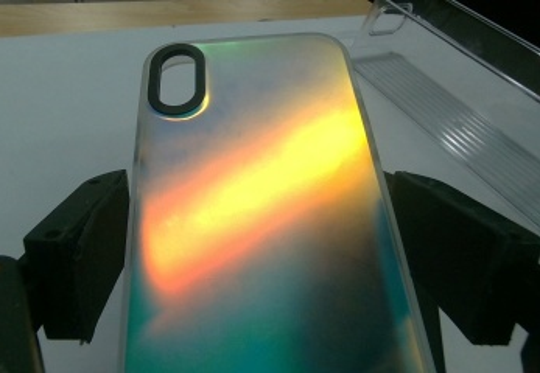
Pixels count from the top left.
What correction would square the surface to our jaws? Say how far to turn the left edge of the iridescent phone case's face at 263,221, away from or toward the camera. 0°.
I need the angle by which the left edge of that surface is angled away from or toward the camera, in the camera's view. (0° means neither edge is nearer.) 7° toward.
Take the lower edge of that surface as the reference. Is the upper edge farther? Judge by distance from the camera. Yes.
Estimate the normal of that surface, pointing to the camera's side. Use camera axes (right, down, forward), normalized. x=0.13, y=-0.39, z=-0.91
